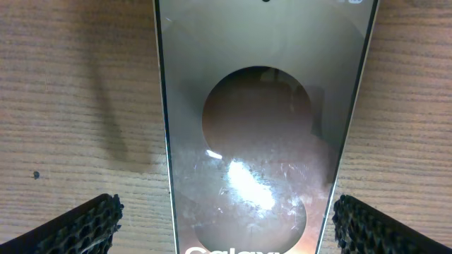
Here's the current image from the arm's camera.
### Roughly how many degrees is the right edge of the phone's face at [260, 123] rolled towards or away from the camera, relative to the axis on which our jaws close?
away by 1°

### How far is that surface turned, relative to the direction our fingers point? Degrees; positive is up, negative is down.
5

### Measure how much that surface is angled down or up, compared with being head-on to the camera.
down by 21°

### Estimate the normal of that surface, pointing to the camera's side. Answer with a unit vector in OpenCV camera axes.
(0.00, 0.36, -0.93)

